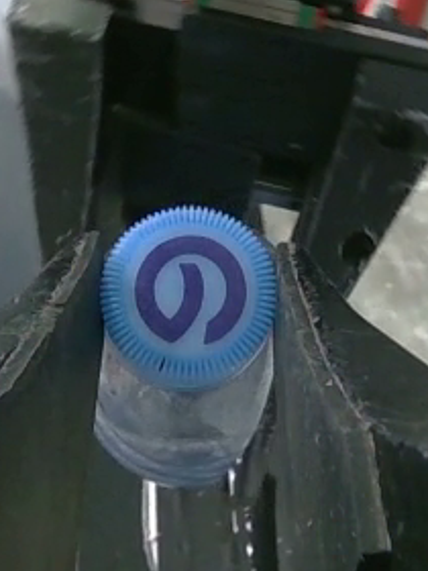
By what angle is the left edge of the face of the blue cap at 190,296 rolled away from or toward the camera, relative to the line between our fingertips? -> 1° toward
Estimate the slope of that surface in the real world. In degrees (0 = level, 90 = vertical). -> 33°
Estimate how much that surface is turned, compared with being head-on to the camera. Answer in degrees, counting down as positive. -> -8
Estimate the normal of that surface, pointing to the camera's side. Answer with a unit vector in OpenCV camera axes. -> [0.01, -0.15, -0.99]
